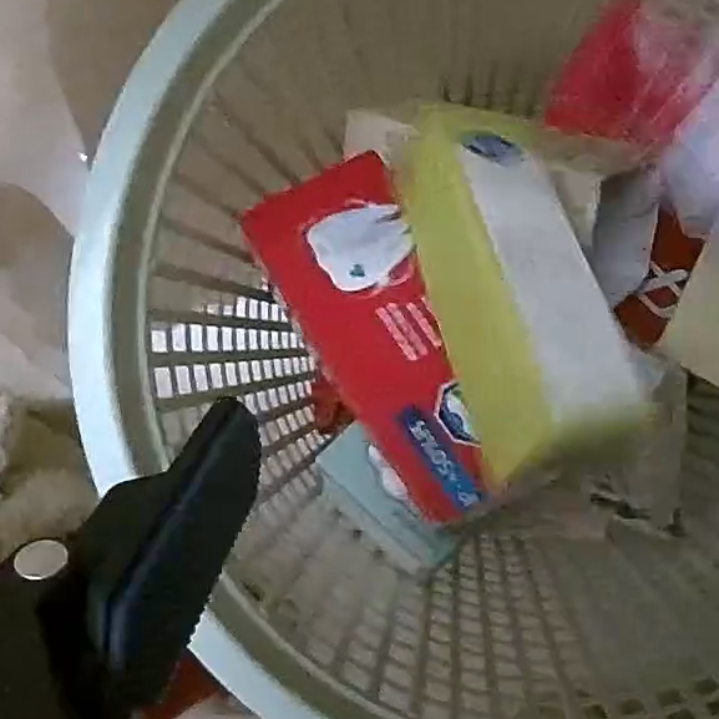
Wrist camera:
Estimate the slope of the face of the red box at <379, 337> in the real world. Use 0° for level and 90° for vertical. 22°
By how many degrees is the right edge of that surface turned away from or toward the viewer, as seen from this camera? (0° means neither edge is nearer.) toward by 7°
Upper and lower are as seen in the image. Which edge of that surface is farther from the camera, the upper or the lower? upper
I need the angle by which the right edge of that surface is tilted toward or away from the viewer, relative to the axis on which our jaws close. 0°
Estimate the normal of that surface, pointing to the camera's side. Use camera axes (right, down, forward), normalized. x=-0.14, y=-0.35, z=-0.92
